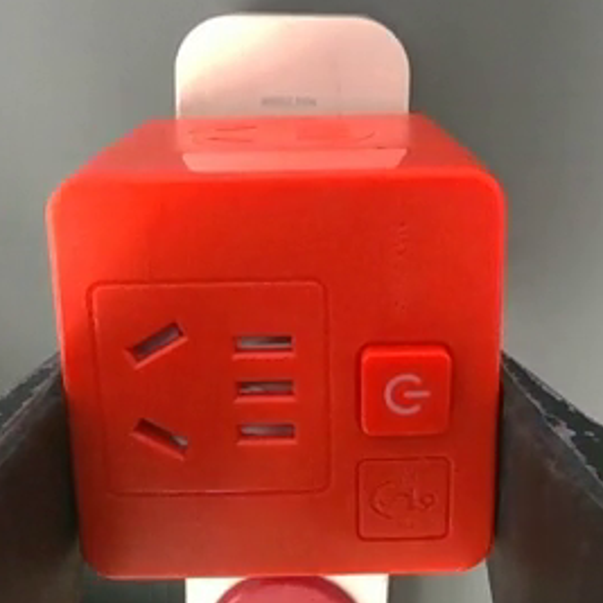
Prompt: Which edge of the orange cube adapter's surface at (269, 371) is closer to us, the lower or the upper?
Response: Upper.

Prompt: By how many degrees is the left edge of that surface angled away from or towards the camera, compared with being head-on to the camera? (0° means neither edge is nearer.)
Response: 2 degrees away.

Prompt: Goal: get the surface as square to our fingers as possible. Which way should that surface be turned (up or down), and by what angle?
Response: Turn it 37 degrees down.

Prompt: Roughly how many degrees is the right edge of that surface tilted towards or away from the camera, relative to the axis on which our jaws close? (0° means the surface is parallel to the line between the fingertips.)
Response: 0 degrees.

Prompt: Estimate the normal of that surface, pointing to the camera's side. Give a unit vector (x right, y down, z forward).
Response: x=0.00, y=0.29, z=-0.96

